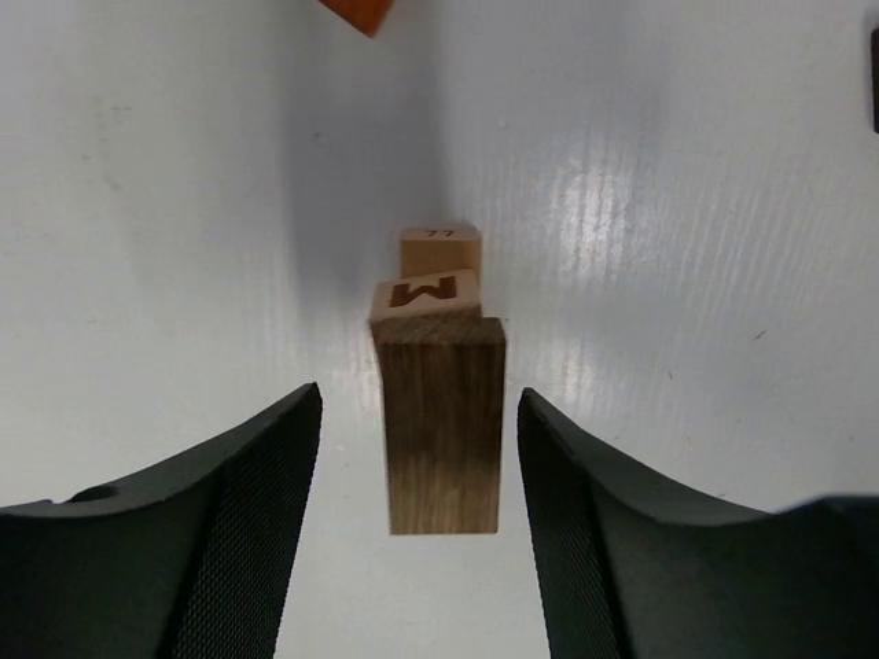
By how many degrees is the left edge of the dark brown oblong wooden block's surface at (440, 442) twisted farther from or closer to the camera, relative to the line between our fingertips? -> 0°
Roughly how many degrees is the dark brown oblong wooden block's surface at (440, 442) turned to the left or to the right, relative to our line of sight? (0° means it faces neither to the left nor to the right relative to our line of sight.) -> 1° left
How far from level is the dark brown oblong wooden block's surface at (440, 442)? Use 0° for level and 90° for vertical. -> 1°
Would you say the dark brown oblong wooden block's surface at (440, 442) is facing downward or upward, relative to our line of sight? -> down
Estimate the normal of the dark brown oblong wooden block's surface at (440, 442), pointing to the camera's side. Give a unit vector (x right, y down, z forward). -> (-0.01, 0.42, -0.91)
